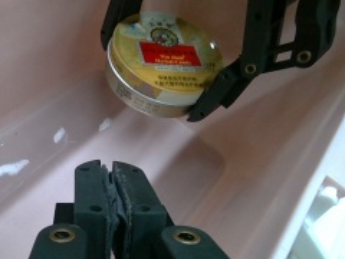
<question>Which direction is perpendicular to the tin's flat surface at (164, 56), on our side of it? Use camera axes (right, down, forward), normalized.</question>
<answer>[0.36, -0.58, -0.73]</answer>
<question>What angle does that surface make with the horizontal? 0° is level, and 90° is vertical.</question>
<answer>3°</answer>
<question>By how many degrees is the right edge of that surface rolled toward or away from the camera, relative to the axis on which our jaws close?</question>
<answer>7° away from the camera</answer>
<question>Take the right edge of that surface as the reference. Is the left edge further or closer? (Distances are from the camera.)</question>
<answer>Closer</answer>
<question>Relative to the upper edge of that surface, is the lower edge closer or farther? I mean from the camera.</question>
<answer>Closer</answer>
